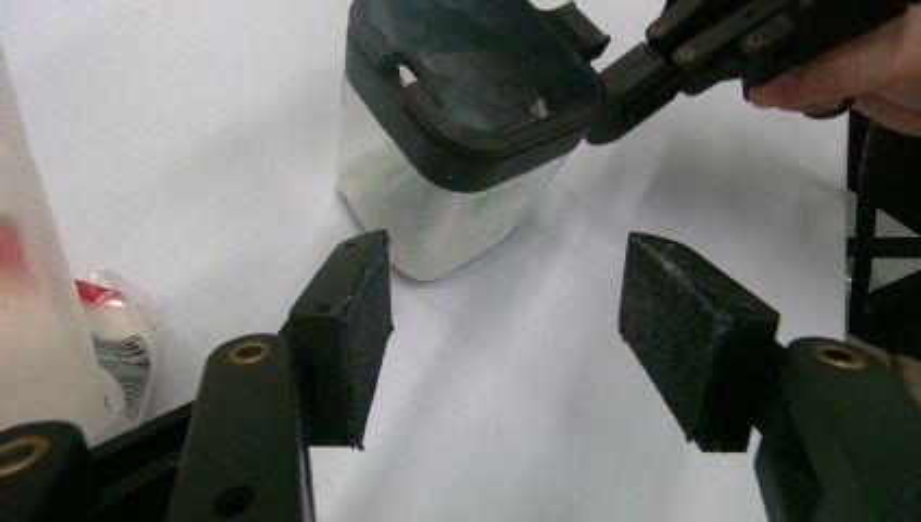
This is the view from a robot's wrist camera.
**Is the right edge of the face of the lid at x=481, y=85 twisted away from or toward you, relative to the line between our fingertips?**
away from me

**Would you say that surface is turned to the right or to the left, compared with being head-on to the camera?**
to the right

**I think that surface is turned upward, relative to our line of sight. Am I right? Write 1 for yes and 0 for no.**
1

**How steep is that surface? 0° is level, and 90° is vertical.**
1 deg

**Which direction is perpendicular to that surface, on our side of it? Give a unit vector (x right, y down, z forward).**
[0.26, -0.48, -0.84]

